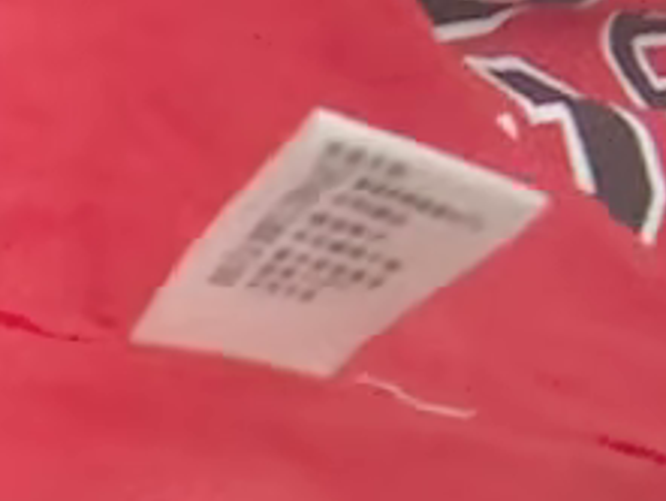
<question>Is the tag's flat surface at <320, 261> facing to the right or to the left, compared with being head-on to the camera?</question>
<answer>Right</answer>
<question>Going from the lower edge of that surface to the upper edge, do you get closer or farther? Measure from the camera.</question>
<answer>Closer</answer>
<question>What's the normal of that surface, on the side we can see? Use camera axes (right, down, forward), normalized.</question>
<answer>[0.22, 0.77, -0.60]</answer>
